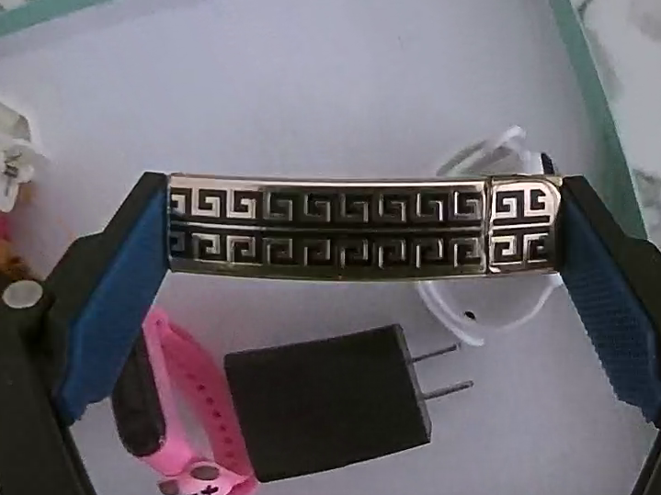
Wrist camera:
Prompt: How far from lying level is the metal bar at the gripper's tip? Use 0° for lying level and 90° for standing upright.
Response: 11 degrees.

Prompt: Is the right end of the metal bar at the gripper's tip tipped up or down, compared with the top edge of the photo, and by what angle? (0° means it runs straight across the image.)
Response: 0 degrees.

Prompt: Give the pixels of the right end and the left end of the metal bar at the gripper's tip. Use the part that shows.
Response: [563, 224] and [166, 223]

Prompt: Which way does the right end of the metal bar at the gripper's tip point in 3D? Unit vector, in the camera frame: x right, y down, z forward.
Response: x=1.00, y=0.01, z=-0.05

